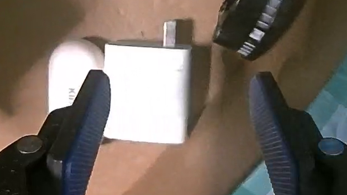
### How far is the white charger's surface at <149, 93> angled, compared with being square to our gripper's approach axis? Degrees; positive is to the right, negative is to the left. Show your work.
Normal (right, down, forward): [-0.06, 0.23, -0.97]
Fingers: [0.01, -0.53, 0.85]
Result: -3

